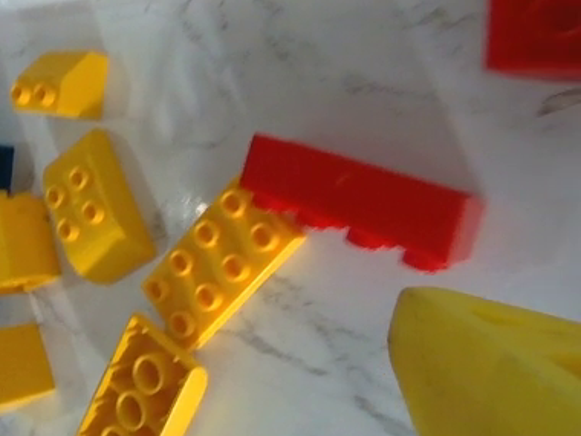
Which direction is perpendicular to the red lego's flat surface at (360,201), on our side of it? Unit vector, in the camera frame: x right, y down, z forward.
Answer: [-0.38, -0.02, -0.92]
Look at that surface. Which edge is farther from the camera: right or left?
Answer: Left
